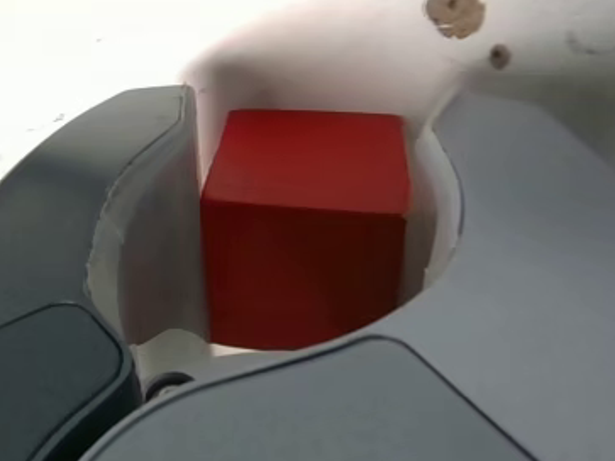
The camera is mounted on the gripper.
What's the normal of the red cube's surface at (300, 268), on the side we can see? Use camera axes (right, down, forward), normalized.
(-0.09, 0.52, -0.85)
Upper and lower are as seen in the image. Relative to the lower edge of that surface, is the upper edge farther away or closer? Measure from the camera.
Closer
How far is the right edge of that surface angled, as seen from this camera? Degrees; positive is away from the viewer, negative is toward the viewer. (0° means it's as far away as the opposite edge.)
-7
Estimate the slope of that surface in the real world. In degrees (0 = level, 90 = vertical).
6 deg
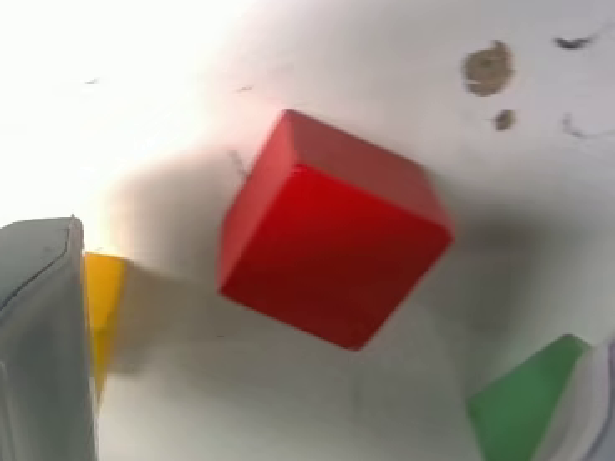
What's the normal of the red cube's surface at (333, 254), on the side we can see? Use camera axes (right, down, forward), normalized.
(0.08, 0.45, -0.89)
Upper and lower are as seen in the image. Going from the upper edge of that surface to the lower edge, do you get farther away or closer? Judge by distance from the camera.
Farther away
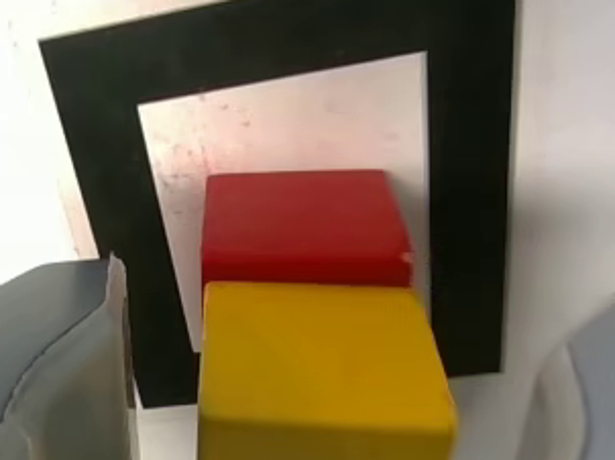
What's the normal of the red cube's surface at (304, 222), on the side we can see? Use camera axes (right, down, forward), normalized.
(0.02, -0.88, -0.47)
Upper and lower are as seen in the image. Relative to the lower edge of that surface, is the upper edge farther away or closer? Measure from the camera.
Farther away
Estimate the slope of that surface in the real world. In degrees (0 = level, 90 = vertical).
90 deg
